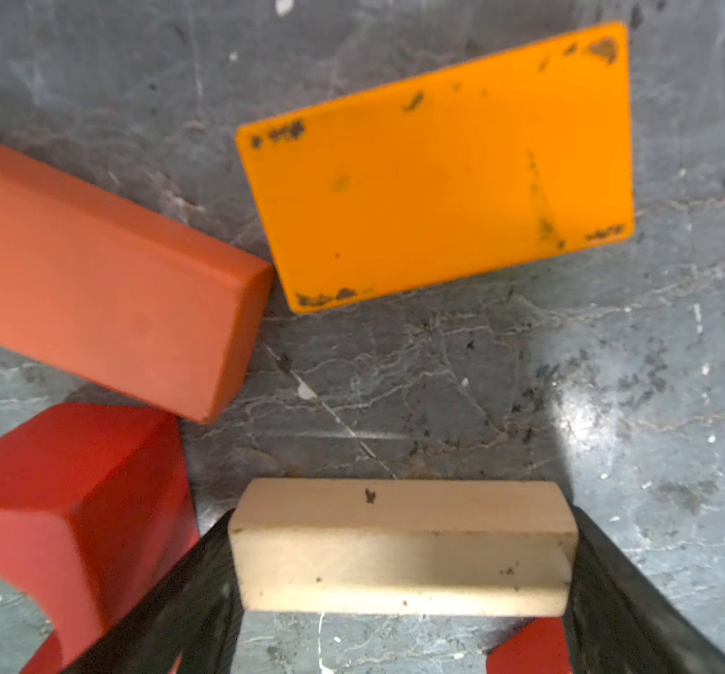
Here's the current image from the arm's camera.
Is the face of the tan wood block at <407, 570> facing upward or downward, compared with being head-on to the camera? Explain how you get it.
Normal (right, down, forward): x=-0.13, y=0.35, z=-0.93
Result: Down.
